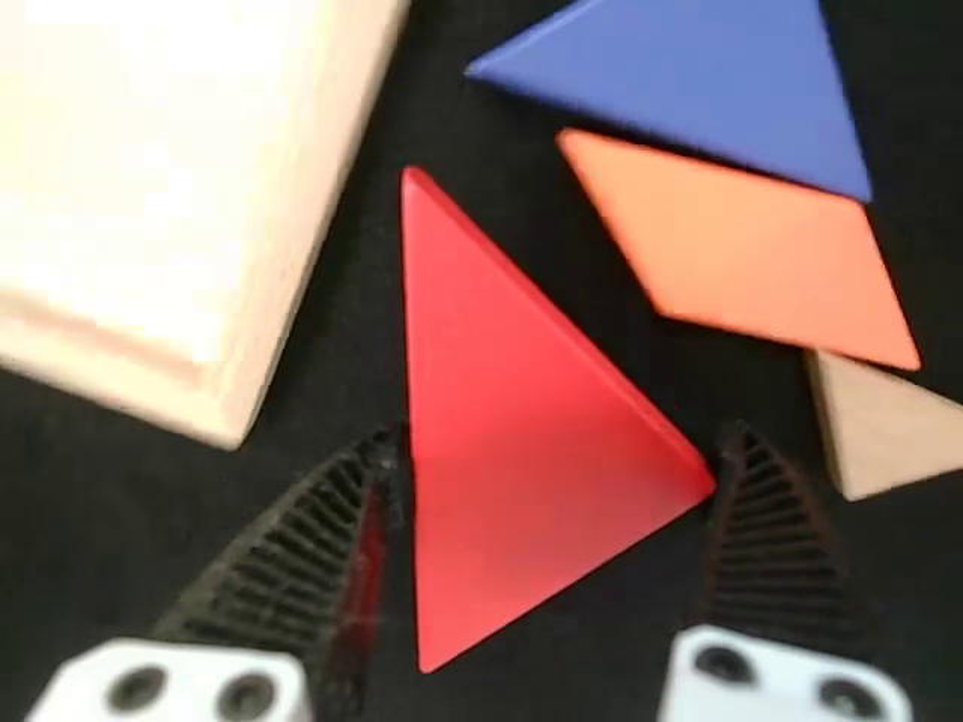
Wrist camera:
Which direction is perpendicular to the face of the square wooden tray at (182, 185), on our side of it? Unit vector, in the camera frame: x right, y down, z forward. x=0.00, y=0.44, z=-0.90
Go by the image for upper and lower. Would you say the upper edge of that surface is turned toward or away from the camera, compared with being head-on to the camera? toward the camera
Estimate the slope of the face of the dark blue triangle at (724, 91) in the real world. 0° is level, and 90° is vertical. 2 degrees
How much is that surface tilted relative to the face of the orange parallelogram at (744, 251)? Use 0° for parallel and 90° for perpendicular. 2 degrees
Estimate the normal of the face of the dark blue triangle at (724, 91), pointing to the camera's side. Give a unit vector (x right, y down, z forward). x=0.00, y=0.47, z=-0.88
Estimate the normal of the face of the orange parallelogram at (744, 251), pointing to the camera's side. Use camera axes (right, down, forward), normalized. x=0.02, y=0.44, z=-0.90
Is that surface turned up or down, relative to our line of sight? down
